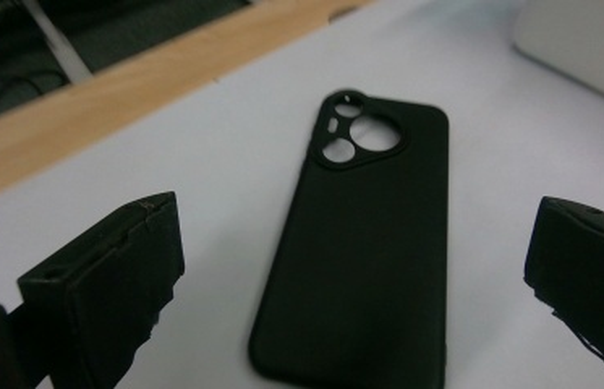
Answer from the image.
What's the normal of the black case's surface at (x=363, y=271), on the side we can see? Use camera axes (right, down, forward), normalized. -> x=-0.05, y=-0.55, z=-0.83
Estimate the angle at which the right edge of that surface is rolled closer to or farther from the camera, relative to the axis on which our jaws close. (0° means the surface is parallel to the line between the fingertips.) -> 0°.
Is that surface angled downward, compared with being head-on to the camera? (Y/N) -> N
